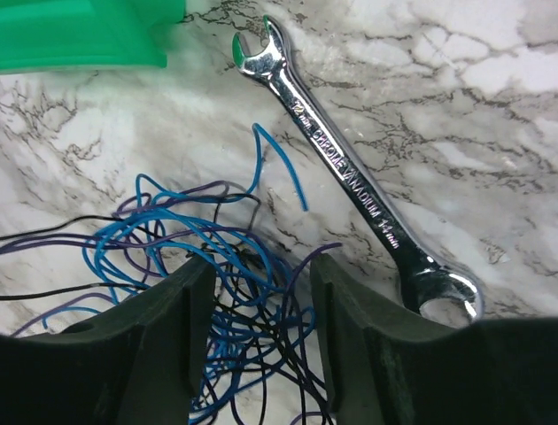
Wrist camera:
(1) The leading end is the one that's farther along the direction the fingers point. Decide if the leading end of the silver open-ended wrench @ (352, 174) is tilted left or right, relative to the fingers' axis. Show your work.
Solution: Ends: upper (246, 25); lower (459, 329)
Axis, lower to upper (right, down, forward): x=-0.56, y=-0.83, z=0.09
Fingers: x=-0.01, y=-0.76, z=0.65
Result: Left.
